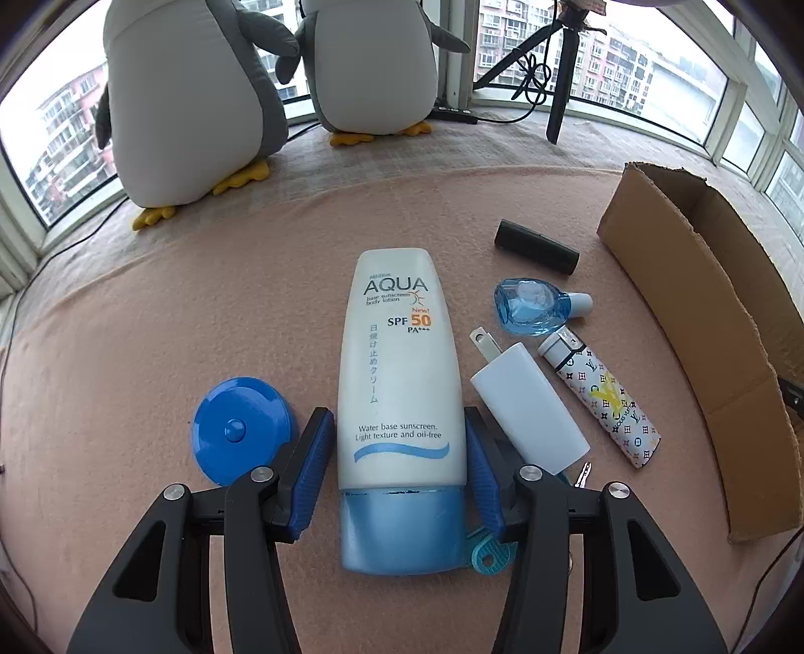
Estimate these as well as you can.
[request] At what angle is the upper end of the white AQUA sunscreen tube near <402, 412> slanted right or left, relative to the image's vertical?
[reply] 0°
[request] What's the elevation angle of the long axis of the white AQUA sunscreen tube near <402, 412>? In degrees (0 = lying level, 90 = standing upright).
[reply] 2°
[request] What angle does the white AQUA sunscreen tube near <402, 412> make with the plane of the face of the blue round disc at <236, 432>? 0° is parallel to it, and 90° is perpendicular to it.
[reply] 2°
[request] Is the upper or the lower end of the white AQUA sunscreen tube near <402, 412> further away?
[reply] The upper end
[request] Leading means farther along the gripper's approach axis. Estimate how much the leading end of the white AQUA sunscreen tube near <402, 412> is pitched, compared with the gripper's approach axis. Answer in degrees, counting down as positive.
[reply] -43
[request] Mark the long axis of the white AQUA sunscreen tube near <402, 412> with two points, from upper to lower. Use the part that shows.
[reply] <400, 248> and <403, 574>
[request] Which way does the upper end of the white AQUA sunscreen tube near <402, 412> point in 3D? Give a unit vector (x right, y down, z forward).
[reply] (-0.01, -0.84, 0.55)
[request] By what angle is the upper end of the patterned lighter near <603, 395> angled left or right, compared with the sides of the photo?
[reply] 39° left
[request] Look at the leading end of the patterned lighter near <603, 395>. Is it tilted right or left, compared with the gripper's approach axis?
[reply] Left
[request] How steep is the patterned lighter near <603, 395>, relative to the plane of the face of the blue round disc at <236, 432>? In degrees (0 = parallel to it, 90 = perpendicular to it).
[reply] 0°
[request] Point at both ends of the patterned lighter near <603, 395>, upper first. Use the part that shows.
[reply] <550, 334> and <650, 459>
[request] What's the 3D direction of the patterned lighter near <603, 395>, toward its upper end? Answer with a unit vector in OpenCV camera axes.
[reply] (-0.57, -0.70, 0.43)
